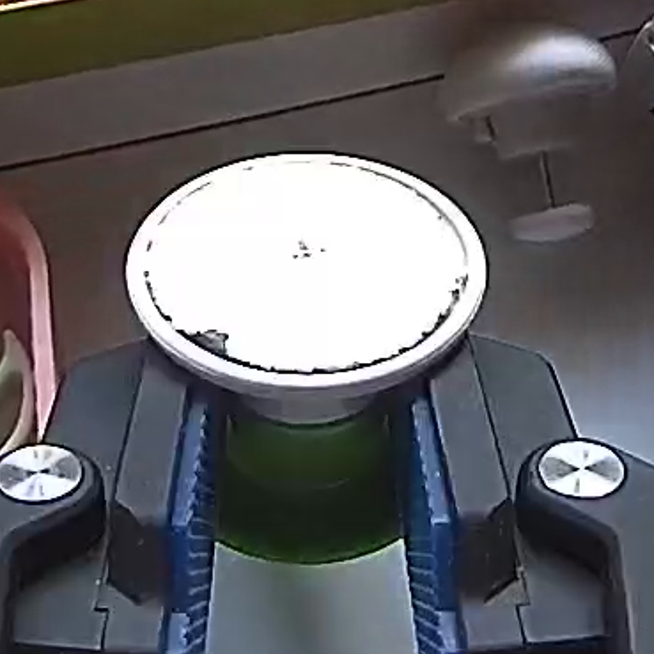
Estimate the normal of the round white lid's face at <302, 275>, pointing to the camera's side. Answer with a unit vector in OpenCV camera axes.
[0.01, -0.64, -0.76]
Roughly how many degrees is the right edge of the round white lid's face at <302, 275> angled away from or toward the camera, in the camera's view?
toward by 1°
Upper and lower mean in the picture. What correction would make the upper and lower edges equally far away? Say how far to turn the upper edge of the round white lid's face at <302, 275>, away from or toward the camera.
turn it toward the camera by 43°
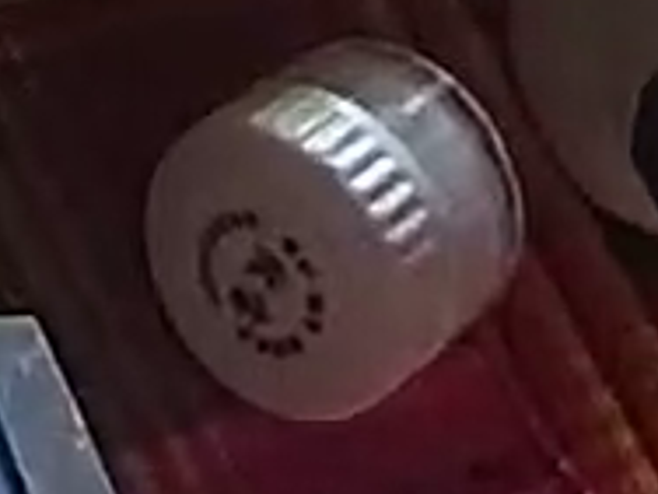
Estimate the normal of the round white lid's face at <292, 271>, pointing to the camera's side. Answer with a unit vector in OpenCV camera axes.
[-0.56, 0.42, -0.71]
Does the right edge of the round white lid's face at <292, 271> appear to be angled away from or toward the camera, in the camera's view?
toward
